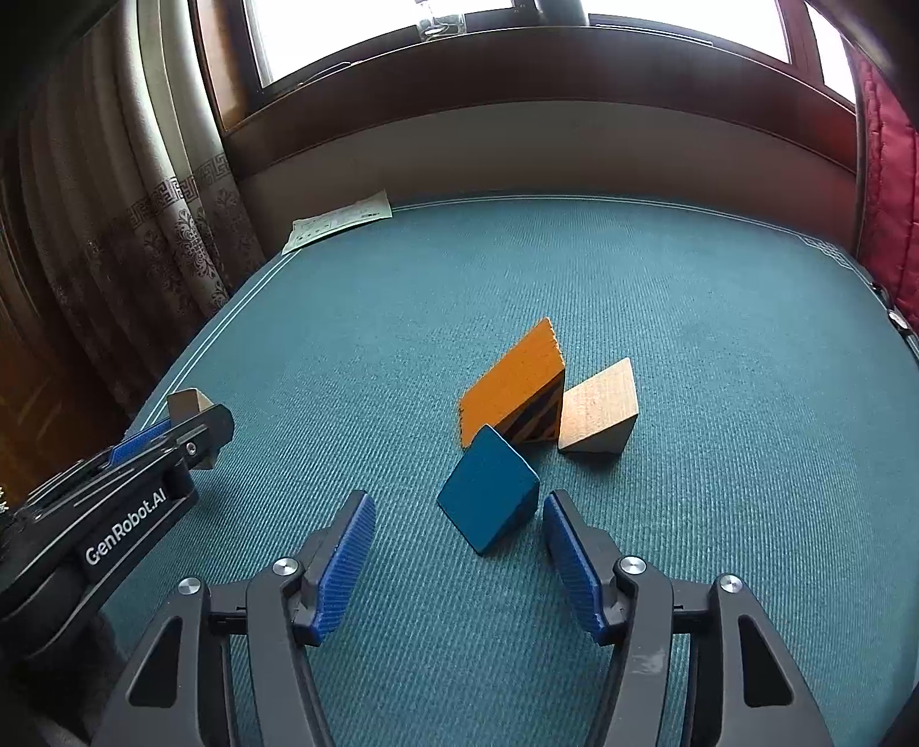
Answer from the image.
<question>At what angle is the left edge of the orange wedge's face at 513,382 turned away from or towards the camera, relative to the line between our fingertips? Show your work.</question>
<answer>Normal (right, down, forward): x=-0.82, y=-0.36, z=-0.44
Line between the fingertips: x=1.00, y=0.00, z=0.00
Result: away from the camera by 55 deg</answer>
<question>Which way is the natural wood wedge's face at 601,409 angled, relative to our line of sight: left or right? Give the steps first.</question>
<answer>Normal (right, down, forward): x=-0.79, y=-0.51, z=-0.36
Result: left</answer>
